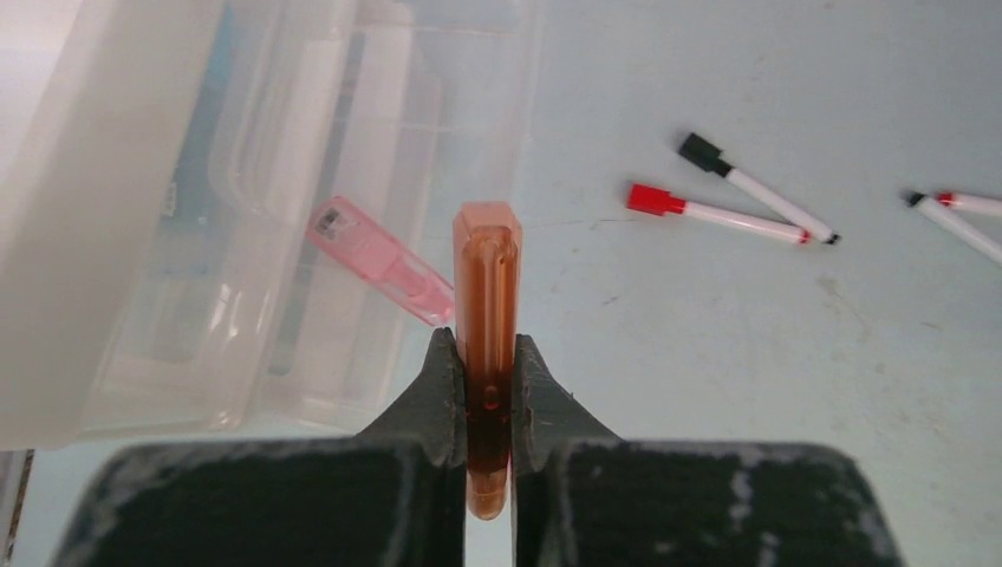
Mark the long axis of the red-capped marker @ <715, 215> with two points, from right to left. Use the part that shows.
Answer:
<810, 238> and <630, 194>
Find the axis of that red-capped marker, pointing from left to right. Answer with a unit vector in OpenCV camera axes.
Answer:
(0.95, 0.27, -0.15)
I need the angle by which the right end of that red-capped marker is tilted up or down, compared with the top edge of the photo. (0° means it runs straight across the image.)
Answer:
down by 14°
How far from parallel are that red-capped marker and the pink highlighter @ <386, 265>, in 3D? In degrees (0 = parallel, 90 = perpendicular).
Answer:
20°
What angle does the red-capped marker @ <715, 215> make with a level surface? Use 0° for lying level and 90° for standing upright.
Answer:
3°
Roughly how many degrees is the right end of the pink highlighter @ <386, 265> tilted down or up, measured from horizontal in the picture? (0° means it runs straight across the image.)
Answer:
down by 37°
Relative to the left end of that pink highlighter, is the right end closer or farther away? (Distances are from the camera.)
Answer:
closer
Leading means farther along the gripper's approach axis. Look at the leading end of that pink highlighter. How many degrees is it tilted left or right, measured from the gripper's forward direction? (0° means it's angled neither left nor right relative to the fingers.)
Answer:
left by 57°
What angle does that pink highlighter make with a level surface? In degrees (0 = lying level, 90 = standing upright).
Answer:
7°
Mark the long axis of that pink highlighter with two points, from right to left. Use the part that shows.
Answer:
<453, 315> and <315, 211>
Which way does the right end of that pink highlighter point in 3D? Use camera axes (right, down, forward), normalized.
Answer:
(0.80, 0.58, -0.12)
